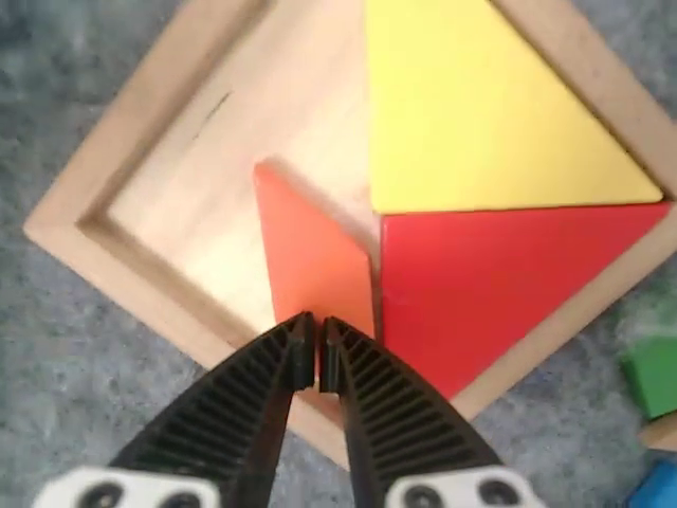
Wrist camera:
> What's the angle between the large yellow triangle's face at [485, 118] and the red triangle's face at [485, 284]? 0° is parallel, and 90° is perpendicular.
1°
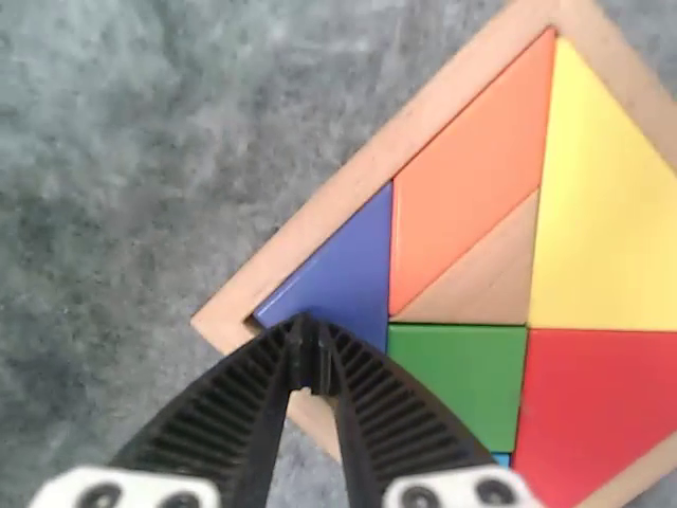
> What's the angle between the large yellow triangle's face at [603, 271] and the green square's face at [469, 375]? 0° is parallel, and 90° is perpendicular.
4°
